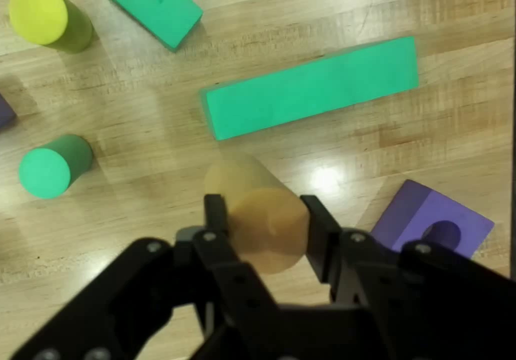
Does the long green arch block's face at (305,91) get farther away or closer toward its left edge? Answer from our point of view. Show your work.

Normal (right, down, forward): x=0.20, y=0.26, z=-0.95
Result: Closer

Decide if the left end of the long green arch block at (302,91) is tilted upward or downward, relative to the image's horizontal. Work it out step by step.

Ends: left (206,119); right (416,57)
Result: Down

